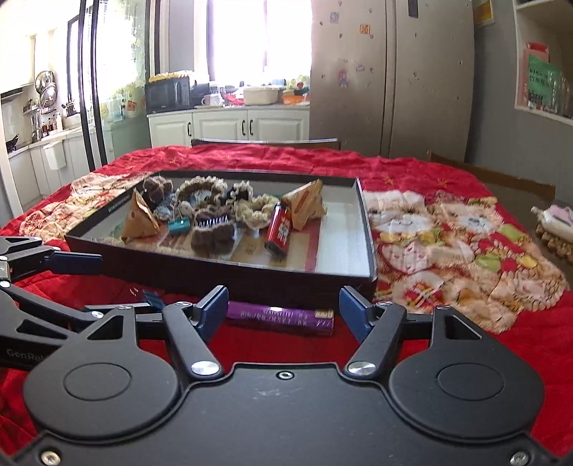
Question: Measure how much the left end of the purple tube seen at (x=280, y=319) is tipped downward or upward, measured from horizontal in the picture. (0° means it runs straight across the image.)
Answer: 9° upward

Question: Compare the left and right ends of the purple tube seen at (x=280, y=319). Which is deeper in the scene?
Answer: the left end

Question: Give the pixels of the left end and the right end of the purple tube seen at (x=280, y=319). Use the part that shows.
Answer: (x=226, y=310) and (x=333, y=326)

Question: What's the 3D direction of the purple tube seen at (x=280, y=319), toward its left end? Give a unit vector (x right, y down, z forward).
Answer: [-0.98, -0.10, 0.16]

